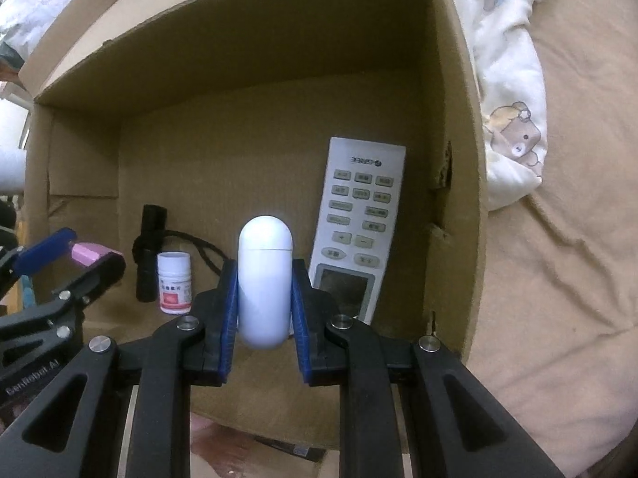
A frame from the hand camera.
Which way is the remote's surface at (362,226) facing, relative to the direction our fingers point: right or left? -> left
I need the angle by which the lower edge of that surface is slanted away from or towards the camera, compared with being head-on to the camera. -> 6 degrees away
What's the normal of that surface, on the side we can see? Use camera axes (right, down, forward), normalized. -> x=-0.26, y=0.14, z=-0.96
